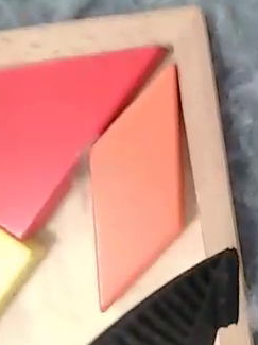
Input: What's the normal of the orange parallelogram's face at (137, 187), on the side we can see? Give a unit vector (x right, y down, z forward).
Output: x=-0.27, y=0.07, z=-0.96
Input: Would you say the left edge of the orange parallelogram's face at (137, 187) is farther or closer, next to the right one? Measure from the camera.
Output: farther
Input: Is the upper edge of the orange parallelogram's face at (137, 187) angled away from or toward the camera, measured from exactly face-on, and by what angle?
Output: toward by 6°
